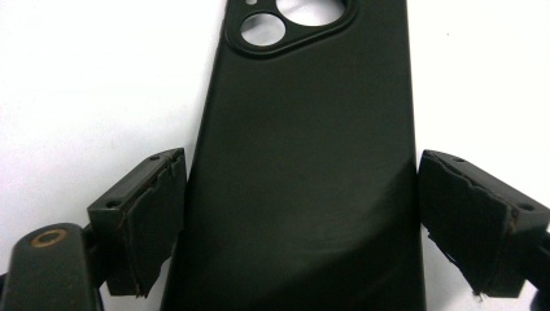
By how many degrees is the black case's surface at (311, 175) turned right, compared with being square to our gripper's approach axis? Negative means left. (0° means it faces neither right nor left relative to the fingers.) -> -2
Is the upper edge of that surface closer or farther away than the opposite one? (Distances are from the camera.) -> Farther away.
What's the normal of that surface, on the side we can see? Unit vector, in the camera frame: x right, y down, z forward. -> (-0.04, -0.30, -0.95)
